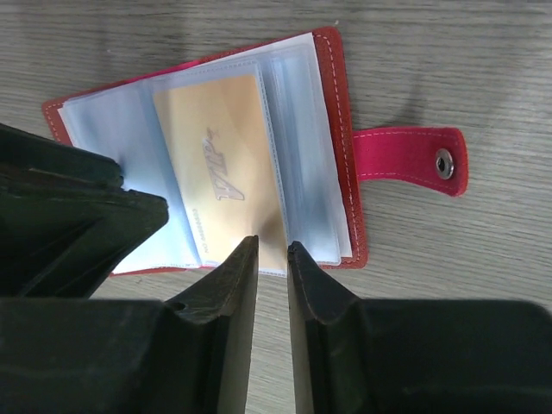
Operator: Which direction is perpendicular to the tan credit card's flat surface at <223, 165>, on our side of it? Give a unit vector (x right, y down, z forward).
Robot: (-0.34, 0.36, -0.87)
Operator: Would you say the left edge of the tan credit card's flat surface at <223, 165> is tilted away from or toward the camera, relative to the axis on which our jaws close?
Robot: away
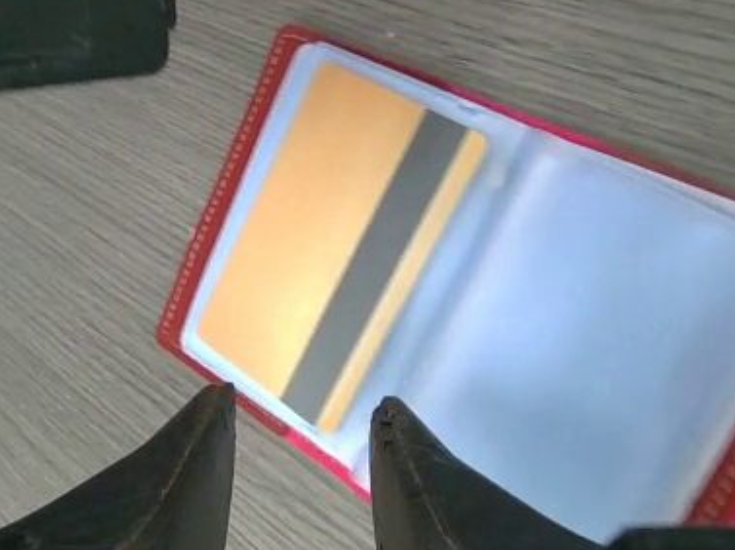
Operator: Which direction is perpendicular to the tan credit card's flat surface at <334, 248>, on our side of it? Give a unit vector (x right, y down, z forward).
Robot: (-0.47, -0.07, -0.88)
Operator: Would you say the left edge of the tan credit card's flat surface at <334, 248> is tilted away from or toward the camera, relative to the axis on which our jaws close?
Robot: away
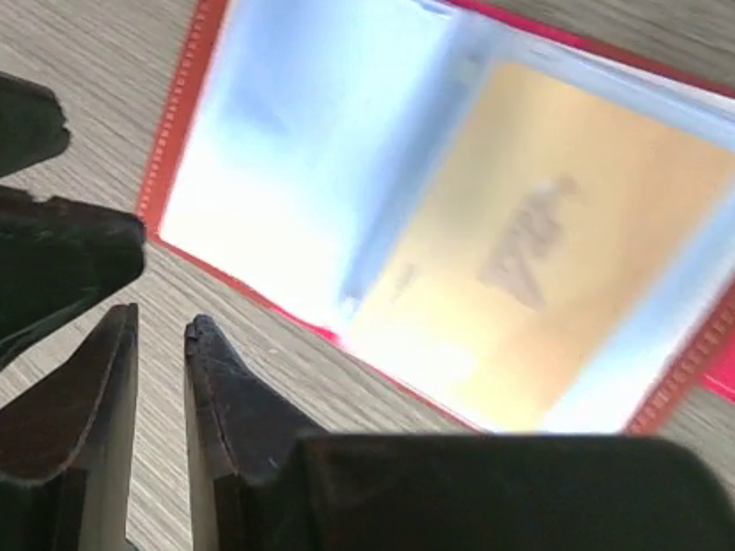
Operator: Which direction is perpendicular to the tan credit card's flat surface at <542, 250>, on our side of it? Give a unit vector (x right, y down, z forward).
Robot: (-0.32, 0.28, -0.90)
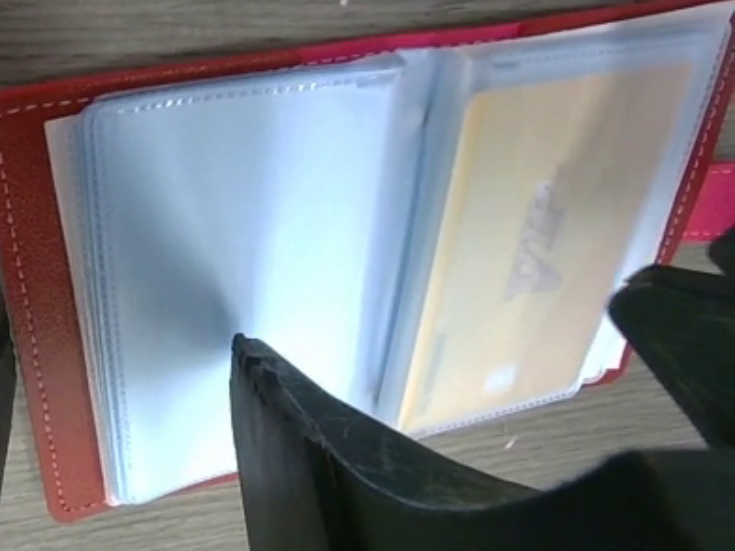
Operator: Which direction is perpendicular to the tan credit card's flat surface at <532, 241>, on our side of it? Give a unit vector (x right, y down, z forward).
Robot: (0.46, 0.53, -0.71)
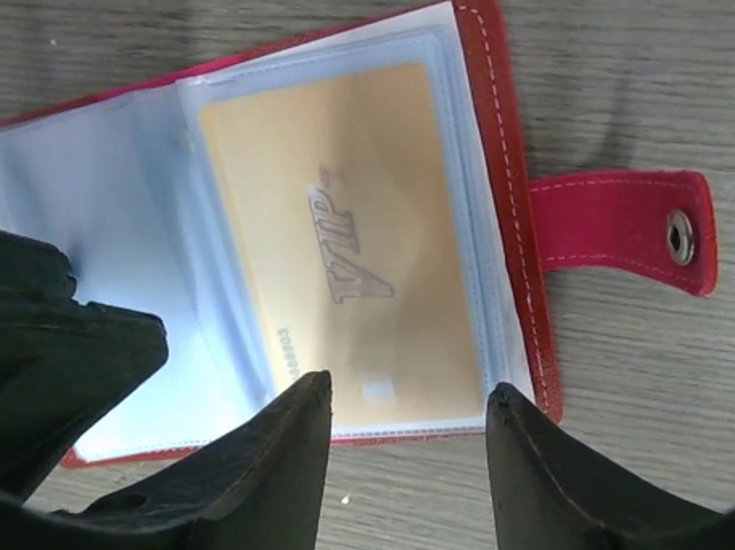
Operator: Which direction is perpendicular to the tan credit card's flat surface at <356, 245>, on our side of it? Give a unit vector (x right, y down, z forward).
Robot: (-0.27, 0.31, -0.91)
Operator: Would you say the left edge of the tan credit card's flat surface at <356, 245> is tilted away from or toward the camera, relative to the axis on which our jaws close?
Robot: away
